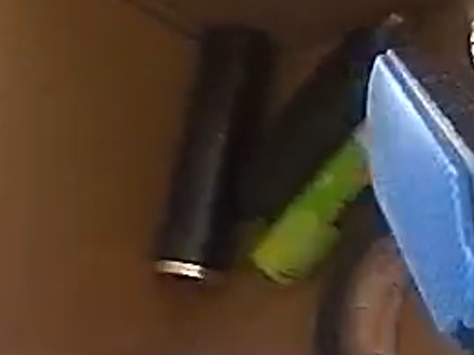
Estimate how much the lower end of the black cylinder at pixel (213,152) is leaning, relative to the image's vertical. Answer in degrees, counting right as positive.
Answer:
-13
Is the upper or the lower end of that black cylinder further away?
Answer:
the upper end
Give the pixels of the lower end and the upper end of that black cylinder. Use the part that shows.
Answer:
(184,279) and (241,25)
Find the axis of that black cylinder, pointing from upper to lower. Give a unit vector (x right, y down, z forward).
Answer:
(-0.19, 0.94, -0.28)
